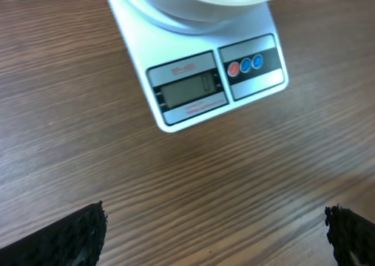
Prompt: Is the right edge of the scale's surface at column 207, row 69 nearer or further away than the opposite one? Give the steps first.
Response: Normal (right, down, forward): [0.23, 0.08, -0.97]
Result: Further away.

